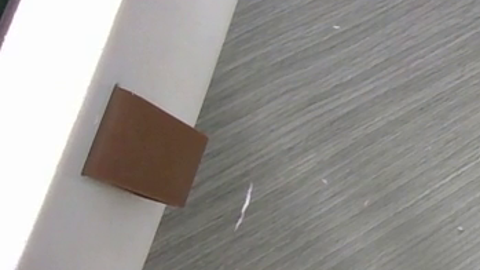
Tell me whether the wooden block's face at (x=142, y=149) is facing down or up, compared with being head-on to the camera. Down
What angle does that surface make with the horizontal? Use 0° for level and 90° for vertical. 74°
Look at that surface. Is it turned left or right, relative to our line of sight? Right
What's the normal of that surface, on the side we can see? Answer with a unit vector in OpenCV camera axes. (0.86, 0.15, -0.48)
